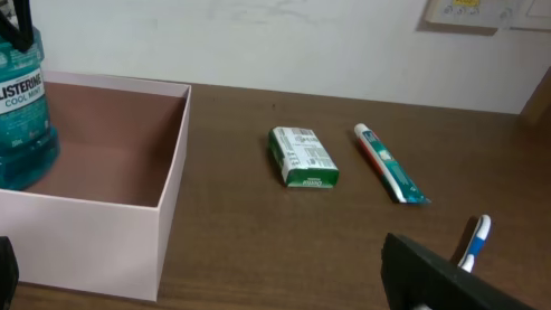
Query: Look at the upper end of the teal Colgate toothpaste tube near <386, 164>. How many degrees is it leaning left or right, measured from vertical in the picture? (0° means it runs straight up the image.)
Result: 35 degrees left.
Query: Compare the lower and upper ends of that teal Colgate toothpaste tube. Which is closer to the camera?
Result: Lower.
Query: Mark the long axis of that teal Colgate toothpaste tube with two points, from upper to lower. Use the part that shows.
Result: <357, 124> and <416, 208>
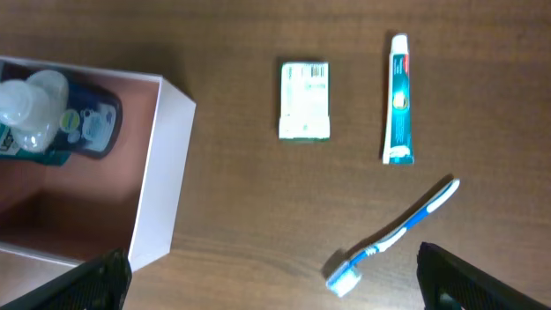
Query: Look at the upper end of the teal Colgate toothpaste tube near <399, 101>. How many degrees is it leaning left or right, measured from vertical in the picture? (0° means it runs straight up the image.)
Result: 0 degrees.
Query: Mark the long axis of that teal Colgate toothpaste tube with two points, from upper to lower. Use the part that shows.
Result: <399, 34> and <399, 164>
